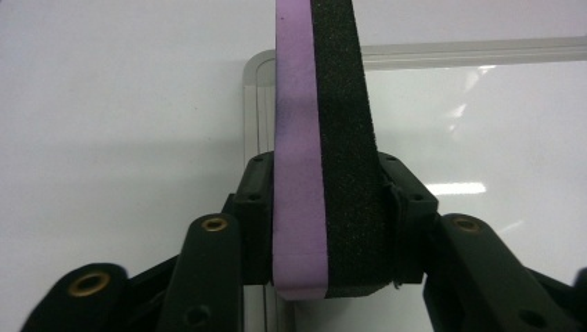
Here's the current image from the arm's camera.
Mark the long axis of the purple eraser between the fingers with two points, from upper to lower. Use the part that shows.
column 295, row 0 and column 300, row 299
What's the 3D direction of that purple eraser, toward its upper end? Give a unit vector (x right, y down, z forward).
(-0.01, -0.94, 0.33)
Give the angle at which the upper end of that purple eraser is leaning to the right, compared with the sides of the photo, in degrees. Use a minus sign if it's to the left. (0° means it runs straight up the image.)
-1
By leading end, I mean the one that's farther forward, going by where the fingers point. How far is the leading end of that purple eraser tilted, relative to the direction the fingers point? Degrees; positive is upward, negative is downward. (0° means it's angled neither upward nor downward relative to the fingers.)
53
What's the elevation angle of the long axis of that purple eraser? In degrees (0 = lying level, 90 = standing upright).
7 deg.
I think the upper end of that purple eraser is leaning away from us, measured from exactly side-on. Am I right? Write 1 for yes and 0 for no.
1
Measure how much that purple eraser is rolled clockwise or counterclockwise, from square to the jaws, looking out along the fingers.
1 deg CCW.
